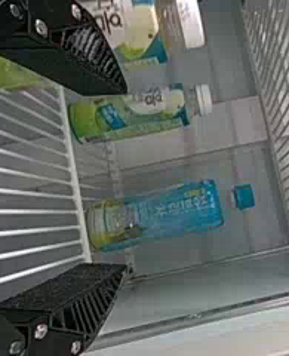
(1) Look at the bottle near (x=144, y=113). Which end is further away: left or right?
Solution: The left end.
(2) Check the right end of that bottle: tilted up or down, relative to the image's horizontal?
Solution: Up.
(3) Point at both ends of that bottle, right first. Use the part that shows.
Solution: (x=211, y=100) and (x=71, y=127)
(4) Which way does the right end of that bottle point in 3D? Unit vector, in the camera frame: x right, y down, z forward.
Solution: x=0.96, y=-0.20, z=-0.20
